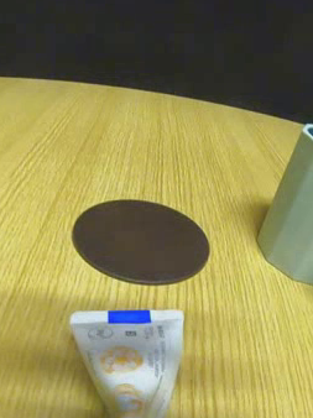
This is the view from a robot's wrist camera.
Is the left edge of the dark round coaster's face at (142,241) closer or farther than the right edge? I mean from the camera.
Closer

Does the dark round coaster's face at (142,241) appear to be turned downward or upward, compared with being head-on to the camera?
Upward

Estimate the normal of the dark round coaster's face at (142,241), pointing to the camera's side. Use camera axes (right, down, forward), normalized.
x=0.20, y=-0.78, z=-0.59

